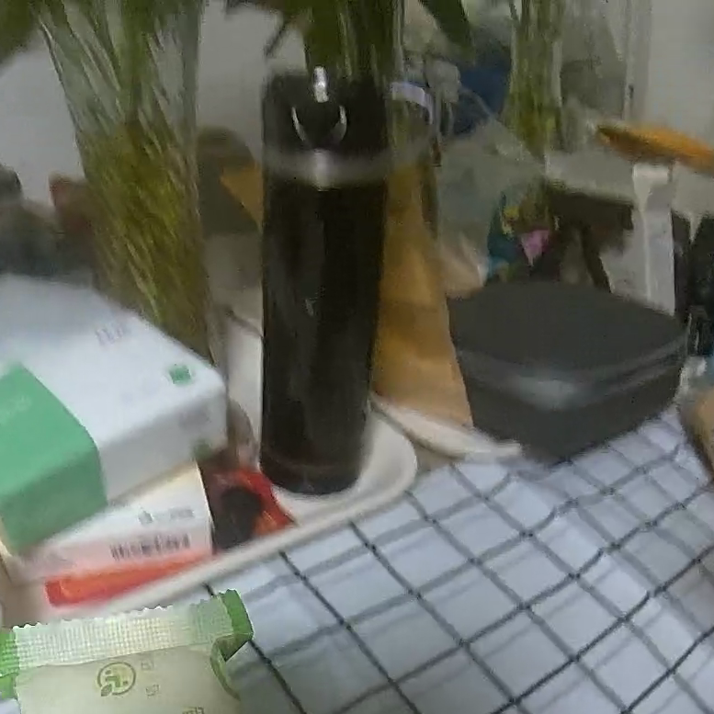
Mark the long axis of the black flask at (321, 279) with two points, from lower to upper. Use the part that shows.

(307, 493) and (323, 69)

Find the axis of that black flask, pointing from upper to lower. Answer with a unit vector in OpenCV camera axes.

[-0.10, 0.89, 0.44]

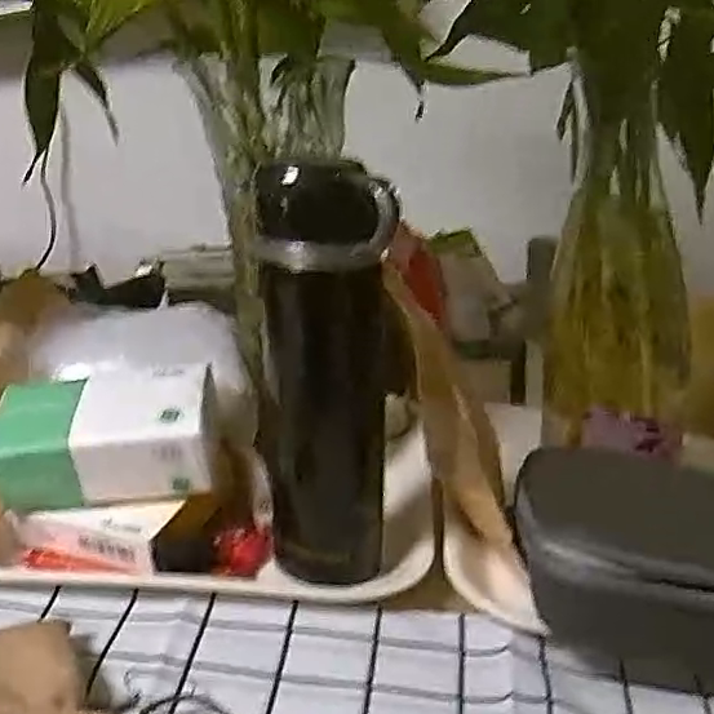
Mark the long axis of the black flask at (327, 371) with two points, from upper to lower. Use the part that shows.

(319, 160) and (323, 584)

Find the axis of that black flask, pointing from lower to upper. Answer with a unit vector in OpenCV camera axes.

[0.04, -0.94, -0.35]

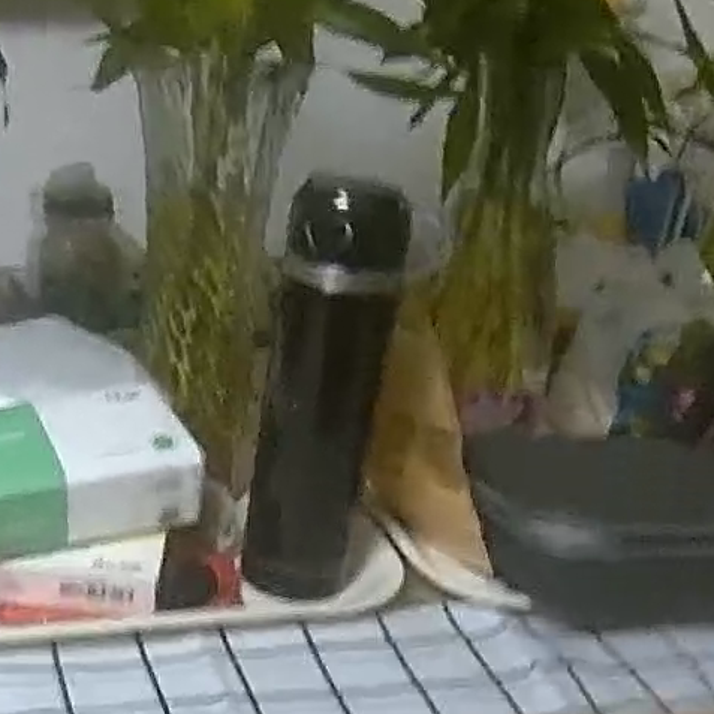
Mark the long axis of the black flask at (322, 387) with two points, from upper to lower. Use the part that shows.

(352, 177) and (289, 599)

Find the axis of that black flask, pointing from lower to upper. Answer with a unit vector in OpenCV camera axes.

[0.16, -0.93, -0.32]

